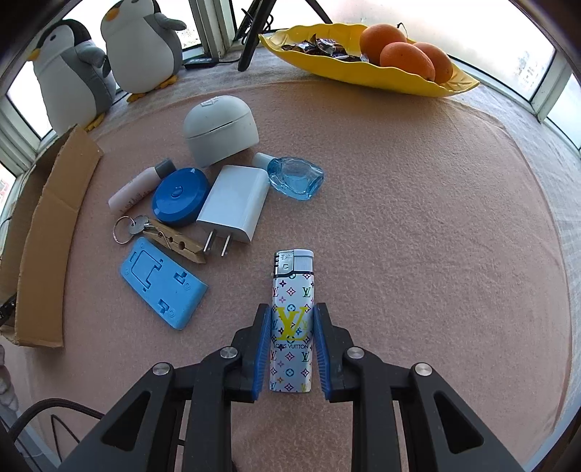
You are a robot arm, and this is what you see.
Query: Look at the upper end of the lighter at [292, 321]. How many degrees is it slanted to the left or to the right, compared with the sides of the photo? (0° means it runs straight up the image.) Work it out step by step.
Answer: Ends: upper [295, 249]; lower [288, 392]
Result: right by 3°
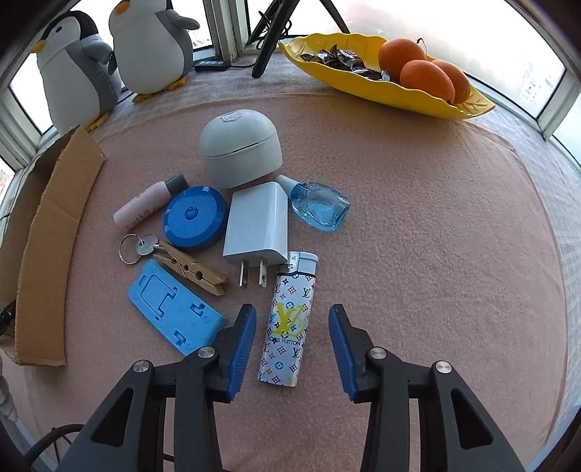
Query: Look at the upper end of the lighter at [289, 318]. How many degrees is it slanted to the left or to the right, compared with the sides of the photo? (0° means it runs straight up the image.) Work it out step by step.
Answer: Ends: upper [300, 251]; lower [276, 384]
Result: right by 10°
